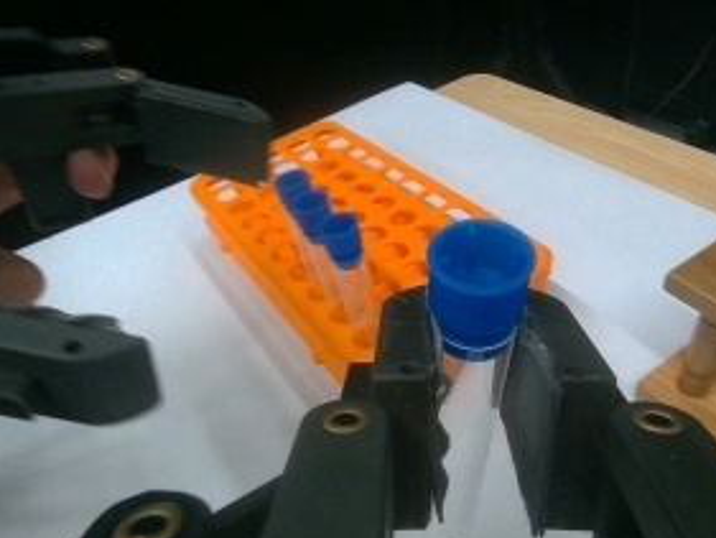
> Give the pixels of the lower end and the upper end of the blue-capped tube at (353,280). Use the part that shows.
(370,345) and (337,214)
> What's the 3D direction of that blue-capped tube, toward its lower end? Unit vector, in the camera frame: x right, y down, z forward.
x=0.15, y=0.65, z=0.75
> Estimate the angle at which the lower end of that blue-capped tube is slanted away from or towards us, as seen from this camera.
away from us by 51°
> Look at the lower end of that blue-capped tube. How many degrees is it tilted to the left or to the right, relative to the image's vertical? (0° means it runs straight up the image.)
to the right by 14°
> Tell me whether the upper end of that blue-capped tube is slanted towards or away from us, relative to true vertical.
towards us
